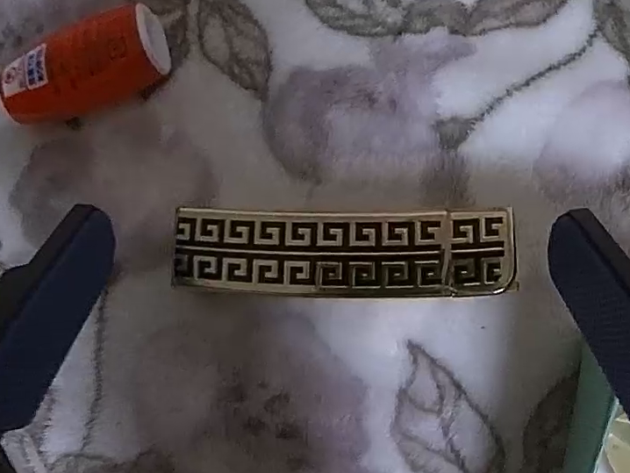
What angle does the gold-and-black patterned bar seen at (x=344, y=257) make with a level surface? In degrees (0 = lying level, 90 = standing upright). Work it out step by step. Ends: right (x=515, y=253); left (x=174, y=246)
Axis, left to right (right, down, forward): [0.99, 0.03, -0.16]
Up: [-0.15, -0.10, -0.98]
Result: 0°.
